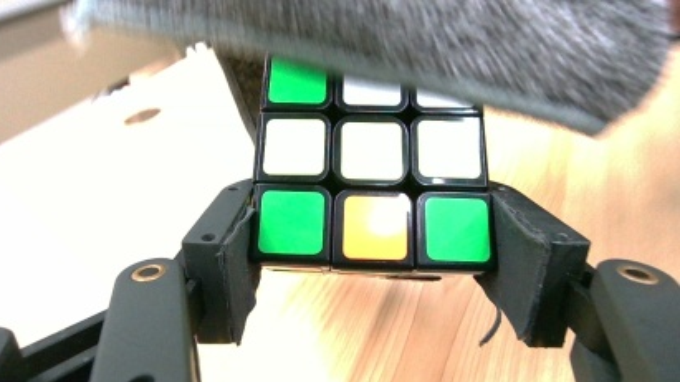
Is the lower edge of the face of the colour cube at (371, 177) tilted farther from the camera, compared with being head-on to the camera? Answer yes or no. No.
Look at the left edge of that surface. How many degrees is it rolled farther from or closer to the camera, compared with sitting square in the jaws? Farther by 3 deg.
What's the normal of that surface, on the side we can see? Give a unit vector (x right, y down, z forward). (-0.02, -0.24, -0.97)
